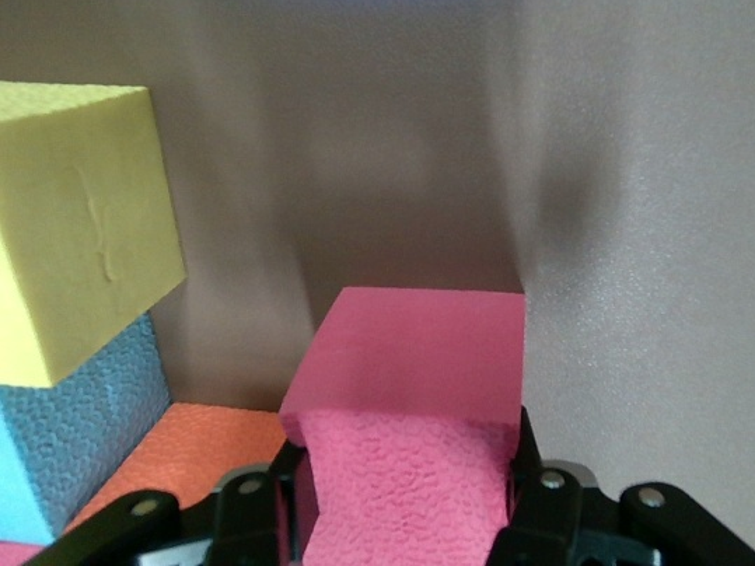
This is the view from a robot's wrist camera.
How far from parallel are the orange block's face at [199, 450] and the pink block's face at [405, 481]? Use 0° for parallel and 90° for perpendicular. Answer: 88°
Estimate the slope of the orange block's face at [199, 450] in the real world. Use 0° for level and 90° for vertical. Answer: 89°
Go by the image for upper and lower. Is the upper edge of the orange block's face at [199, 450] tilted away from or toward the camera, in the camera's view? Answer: Away from the camera
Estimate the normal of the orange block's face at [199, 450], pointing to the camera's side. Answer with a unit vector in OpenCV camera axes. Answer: [0.01, -0.89, -0.45]
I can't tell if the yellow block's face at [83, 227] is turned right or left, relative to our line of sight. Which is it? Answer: Right
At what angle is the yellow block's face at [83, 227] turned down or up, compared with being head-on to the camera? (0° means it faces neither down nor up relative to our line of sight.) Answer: 2° down
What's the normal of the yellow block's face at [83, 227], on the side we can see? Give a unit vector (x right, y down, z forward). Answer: [0.98, 0.04, -0.22]
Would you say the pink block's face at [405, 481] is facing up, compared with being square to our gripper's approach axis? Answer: No
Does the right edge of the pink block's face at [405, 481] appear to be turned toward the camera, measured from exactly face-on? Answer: Yes
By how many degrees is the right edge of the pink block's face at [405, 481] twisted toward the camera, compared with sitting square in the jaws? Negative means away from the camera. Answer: 6
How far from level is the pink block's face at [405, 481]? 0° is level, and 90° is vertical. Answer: 3°
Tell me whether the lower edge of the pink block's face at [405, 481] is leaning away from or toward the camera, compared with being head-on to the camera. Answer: Away from the camera
